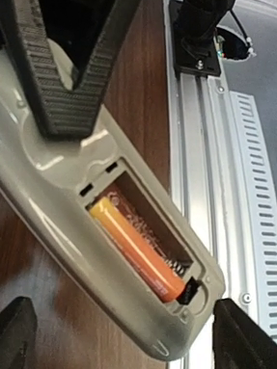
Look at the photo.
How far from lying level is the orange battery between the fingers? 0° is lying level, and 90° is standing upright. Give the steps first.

Ends: lower x=178, y=297; upper x=96, y=203
Axis, upper to lower (right, down, forward): x=0.62, y=0.77, z=0.14
Up: x=0.19, y=-0.47, z=-0.86
Result: 21 deg

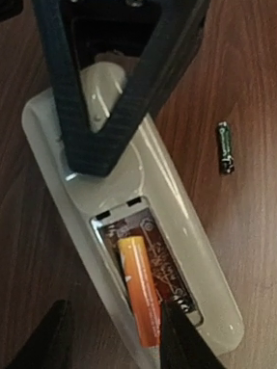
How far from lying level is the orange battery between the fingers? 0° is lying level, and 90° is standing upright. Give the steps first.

Ends: upper x=130, y=237; lower x=153, y=346
Axis, lower to upper (right, down, forward): x=-0.22, y=-0.97, z=0.09
Up: x=-0.16, y=-0.26, z=-0.95
Result: 12 deg

